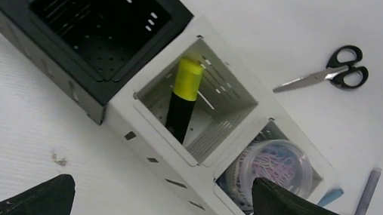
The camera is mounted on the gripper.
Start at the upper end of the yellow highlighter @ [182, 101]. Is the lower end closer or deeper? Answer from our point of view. deeper
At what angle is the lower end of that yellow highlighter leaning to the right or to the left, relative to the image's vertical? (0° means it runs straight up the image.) 14° left
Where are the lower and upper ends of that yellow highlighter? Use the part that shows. [172, 141] and [193, 60]
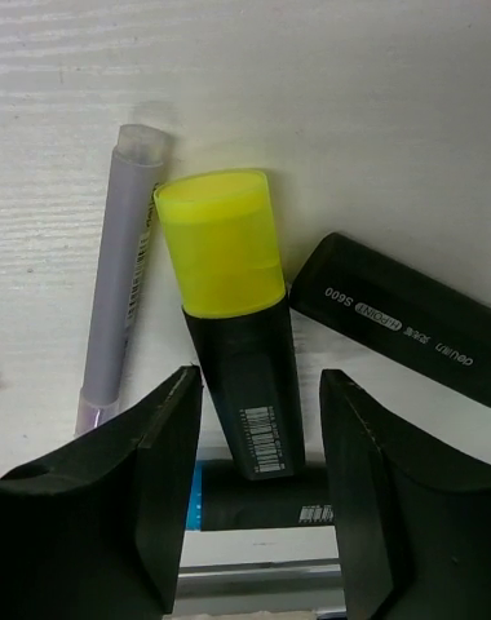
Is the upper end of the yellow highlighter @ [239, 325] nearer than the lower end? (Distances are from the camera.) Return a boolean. true
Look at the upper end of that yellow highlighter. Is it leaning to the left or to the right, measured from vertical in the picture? left
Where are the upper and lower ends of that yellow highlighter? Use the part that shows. [206, 173] and [273, 478]
